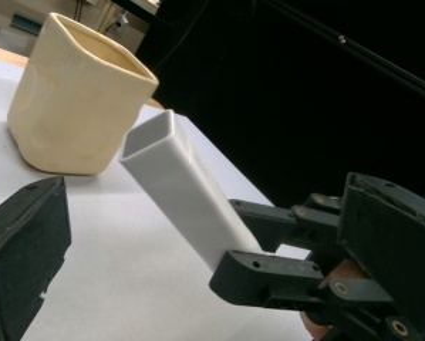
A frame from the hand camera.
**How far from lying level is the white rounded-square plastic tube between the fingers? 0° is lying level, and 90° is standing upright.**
25°

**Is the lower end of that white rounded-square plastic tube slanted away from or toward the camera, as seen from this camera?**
away from the camera

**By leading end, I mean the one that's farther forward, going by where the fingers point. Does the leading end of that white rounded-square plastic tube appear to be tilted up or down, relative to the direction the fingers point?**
down

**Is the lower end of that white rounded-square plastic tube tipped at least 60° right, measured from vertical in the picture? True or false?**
false

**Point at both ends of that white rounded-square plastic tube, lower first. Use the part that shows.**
242,266 and 135,127

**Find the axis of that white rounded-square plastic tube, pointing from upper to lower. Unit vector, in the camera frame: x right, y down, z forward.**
(0.44, 0.68, 0.59)

